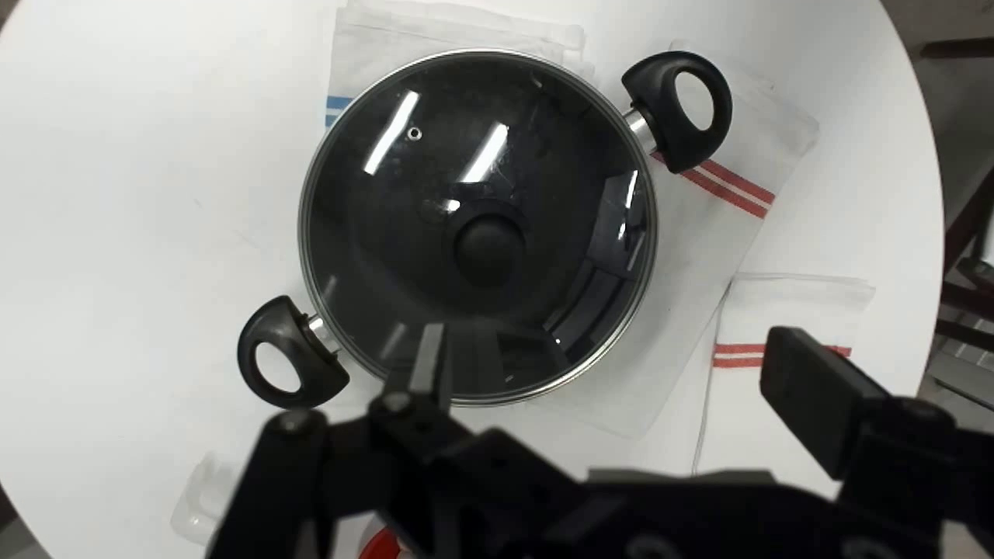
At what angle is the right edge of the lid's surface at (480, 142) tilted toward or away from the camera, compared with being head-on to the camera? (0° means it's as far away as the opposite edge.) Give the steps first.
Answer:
Normal (right, down, forward): (0.02, 0.17, -0.99)
Result: 0 degrees.
